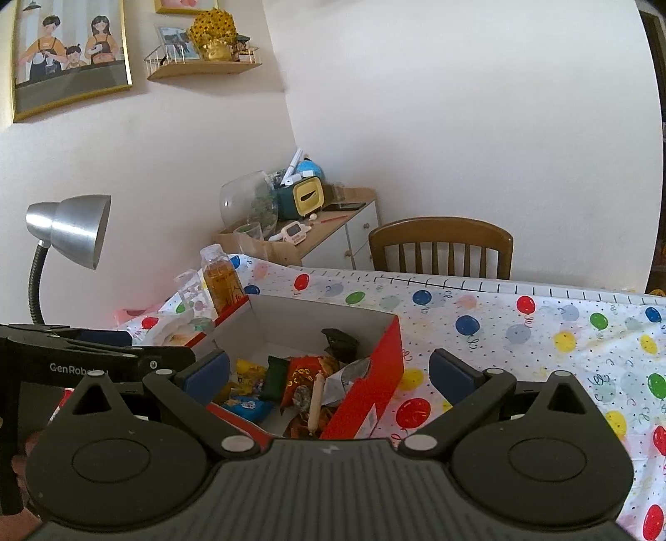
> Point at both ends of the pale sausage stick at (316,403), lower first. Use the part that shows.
(311,433) and (320,372)
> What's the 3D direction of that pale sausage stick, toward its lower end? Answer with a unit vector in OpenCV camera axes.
[-0.09, 0.55, -0.83]
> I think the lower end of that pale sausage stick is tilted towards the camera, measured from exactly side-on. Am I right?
yes
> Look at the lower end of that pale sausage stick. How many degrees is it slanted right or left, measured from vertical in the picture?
left by 9 degrees
